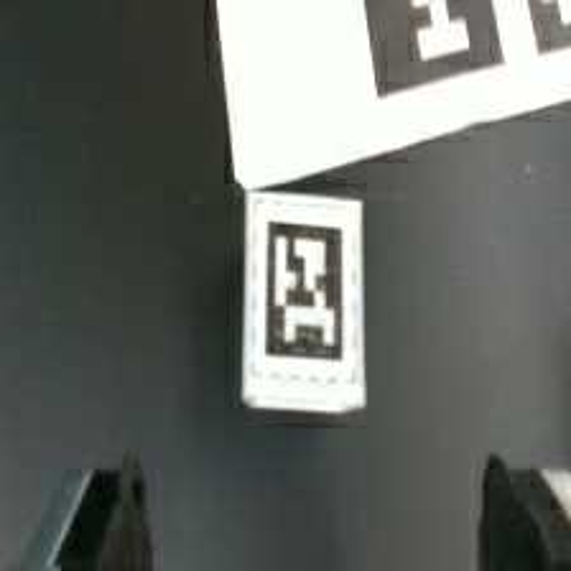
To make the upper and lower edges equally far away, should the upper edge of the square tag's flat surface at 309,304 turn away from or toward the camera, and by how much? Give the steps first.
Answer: Normal (right, down, forward): [0.05, -0.20, -0.98]
Result: Turn it toward the camera by 10°
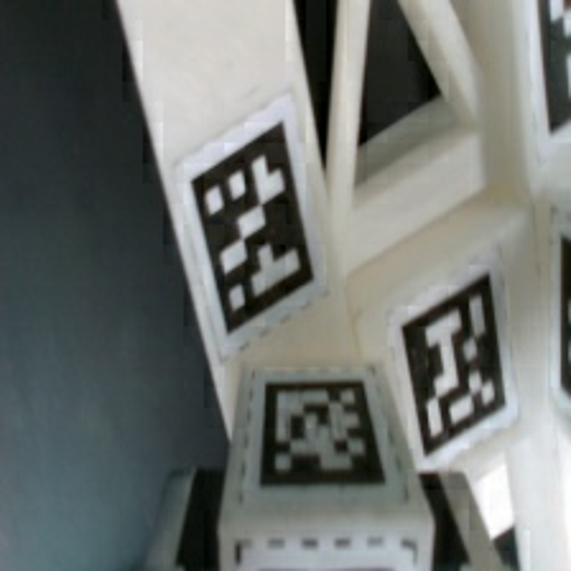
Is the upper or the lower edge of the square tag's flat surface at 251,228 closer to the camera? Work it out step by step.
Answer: Normal (right, down, forward): [0.05, 0.32, -0.95]
Result: The upper edge
